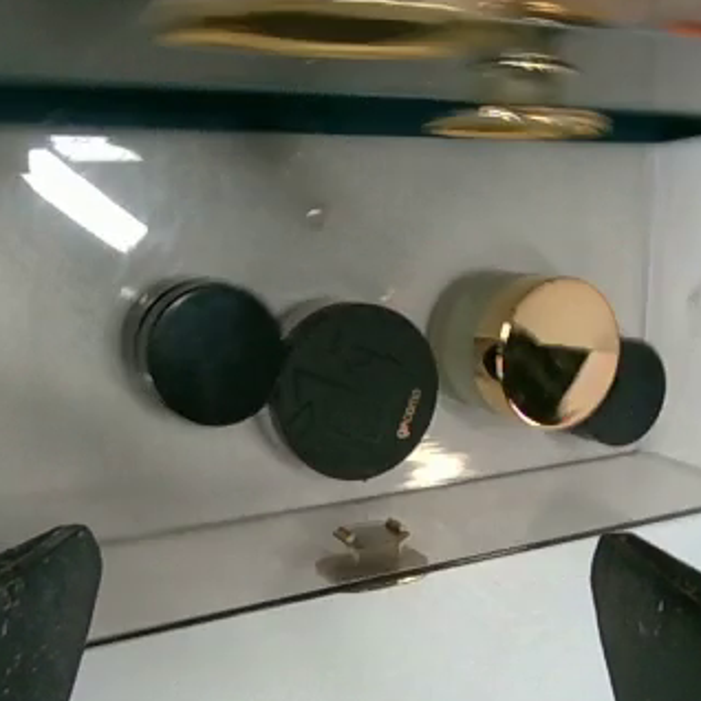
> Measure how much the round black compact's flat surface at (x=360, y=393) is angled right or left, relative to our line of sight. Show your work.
Normal (right, down, forward): (0.44, 0.10, -0.89)
Result: Right by 27 deg
